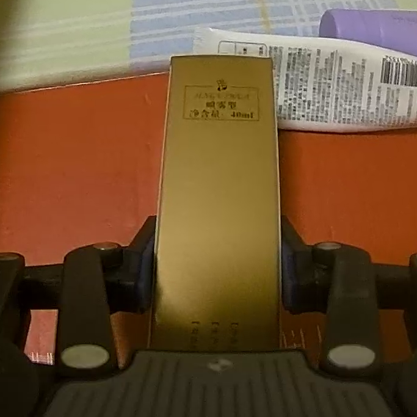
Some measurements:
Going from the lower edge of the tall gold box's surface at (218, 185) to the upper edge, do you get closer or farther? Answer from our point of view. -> farther
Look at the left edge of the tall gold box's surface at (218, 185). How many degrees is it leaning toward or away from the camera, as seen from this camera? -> 0°
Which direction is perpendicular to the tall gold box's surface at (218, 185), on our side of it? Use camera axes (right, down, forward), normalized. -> (-0.02, -0.29, -0.96)
